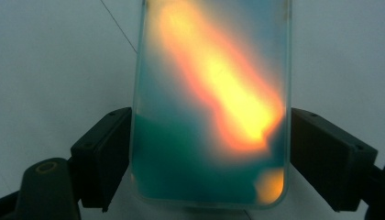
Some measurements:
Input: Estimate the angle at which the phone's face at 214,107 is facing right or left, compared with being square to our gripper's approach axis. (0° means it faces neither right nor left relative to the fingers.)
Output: 2 degrees left
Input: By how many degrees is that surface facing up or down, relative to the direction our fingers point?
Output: 24 degrees up
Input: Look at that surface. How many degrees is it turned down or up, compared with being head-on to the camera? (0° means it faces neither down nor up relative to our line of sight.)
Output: 7 degrees up
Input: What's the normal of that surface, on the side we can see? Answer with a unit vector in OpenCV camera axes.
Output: (-0.01, -0.11, -0.99)
